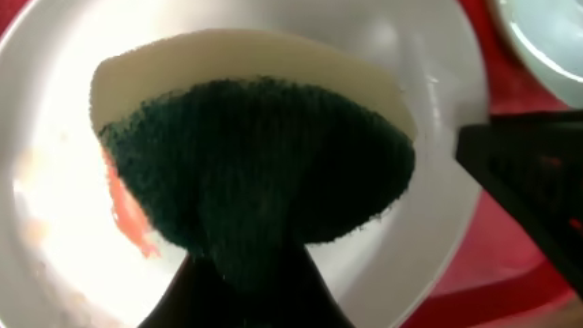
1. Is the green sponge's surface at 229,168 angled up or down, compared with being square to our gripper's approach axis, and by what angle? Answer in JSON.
{"direction": "up", "degrees": 17}
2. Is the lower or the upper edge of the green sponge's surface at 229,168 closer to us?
The upper edge
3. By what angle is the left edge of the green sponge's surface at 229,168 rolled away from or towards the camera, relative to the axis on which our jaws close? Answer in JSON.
{"direction": "towards", "degrees": 7}
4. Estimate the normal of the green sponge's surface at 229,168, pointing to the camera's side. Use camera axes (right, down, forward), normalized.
[0.21, 0.33, -0.92]
